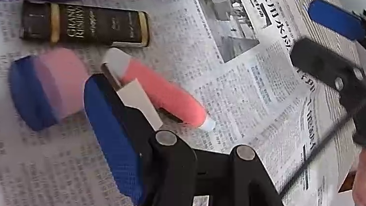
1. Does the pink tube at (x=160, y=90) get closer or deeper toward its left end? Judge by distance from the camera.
closer
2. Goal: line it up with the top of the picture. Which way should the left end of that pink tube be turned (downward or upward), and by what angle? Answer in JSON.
{"turn": "down", "degrees": 36}
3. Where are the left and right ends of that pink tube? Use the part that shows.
(x=106, y=52) and (x=213, y=129)
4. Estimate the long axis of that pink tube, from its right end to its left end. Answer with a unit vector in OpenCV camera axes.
(-0.71, -0.51, -0.49)
